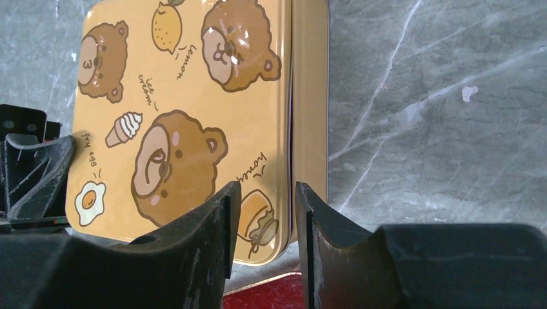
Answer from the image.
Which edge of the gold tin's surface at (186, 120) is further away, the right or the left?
The left edge
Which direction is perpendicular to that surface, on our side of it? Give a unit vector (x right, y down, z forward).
(-0.45, -0.05, -0.89)
